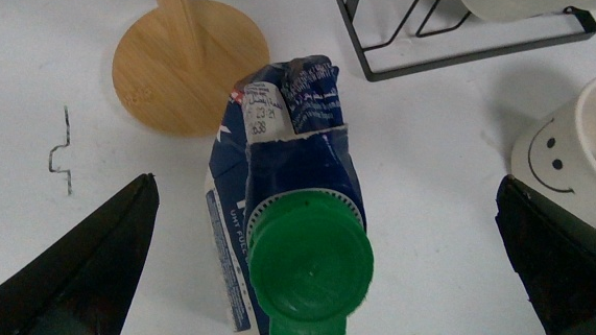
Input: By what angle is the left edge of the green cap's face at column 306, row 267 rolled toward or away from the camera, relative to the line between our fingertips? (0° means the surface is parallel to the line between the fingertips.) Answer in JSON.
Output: {"direction": "none", "degrees": 0}
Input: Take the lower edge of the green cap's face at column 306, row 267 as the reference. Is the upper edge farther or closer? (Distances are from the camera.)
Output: Closer
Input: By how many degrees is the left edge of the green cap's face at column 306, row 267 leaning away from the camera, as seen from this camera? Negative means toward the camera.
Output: -4
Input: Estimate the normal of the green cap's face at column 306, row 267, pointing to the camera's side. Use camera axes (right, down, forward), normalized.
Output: x=0.05, y=0.20, z=-0.98
